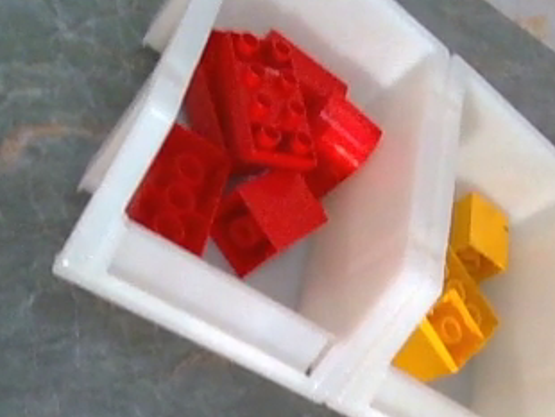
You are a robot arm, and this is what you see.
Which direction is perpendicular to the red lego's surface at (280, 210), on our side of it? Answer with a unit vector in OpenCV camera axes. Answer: x=0.56, y=-0.43, z=-0.71
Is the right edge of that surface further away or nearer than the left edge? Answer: Further away
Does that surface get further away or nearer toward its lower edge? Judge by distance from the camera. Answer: Nearer
